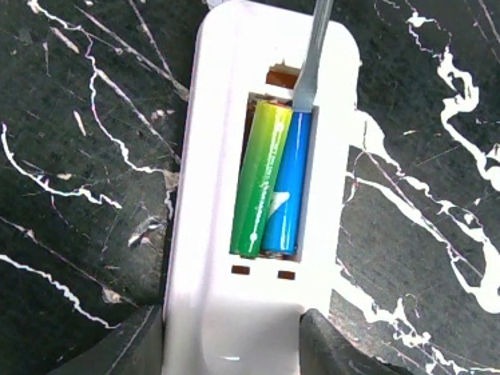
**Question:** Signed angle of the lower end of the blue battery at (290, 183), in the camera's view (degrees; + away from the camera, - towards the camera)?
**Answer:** -7

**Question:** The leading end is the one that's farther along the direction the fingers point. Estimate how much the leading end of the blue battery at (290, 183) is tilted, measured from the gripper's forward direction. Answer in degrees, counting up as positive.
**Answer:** 42

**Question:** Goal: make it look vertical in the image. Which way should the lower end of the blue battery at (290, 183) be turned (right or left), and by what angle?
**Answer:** Turn it right by 10 degrees

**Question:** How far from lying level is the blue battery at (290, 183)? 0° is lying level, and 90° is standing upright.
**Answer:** 3 degrees

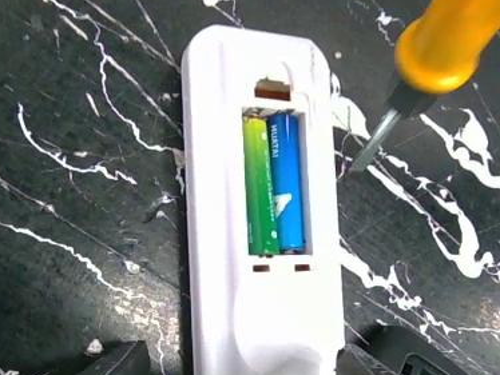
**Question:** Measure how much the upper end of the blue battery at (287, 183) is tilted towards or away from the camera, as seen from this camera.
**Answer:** Away from the camera by 13 degrees

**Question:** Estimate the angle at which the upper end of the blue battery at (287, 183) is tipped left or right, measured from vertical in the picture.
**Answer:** Left by 6 degrees

